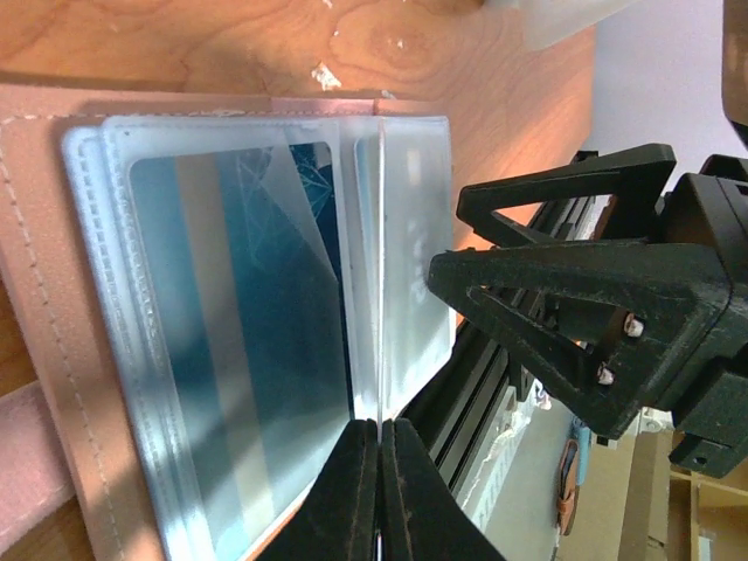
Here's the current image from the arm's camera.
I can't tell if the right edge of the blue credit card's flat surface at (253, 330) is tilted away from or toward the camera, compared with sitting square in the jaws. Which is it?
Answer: away from the camera
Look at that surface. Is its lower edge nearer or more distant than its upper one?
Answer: more distant
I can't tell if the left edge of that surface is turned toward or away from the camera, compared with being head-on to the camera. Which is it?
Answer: toward the camera
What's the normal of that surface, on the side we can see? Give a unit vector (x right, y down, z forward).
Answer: [0.85, 0.08, -0.52]
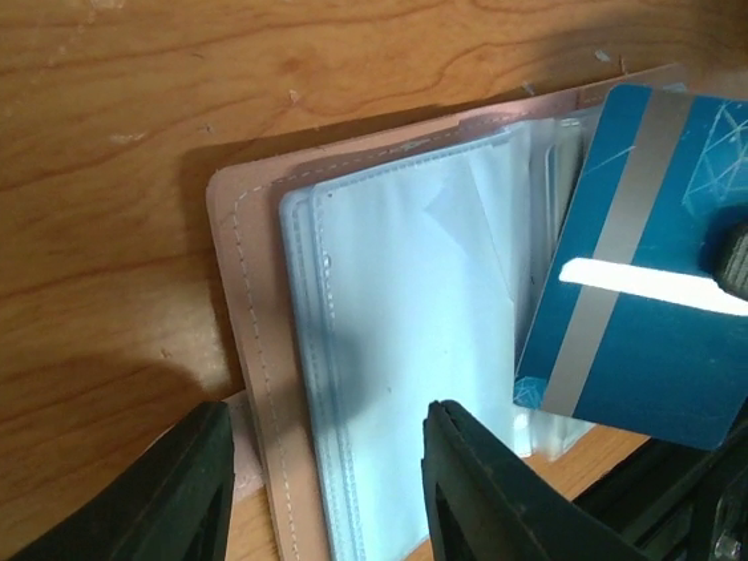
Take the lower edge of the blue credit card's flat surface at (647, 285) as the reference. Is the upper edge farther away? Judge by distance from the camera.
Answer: nope
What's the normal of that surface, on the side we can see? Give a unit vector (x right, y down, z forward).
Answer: [-0.14, 0.37, -0.92]
